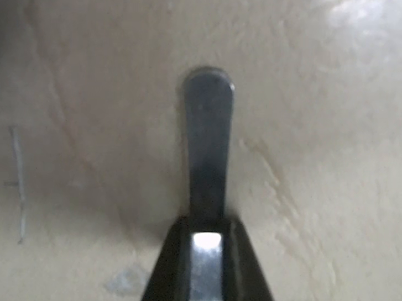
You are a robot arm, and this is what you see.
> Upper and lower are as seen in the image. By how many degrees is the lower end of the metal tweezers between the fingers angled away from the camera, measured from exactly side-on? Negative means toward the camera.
45
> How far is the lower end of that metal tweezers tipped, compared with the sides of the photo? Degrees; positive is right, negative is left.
1
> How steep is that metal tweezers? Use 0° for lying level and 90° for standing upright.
2 degrees.
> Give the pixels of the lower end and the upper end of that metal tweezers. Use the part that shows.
[209, 221] and [205, 66]
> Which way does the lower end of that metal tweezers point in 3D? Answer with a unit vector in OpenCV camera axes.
x=0.03, y=0.71, z=0.71
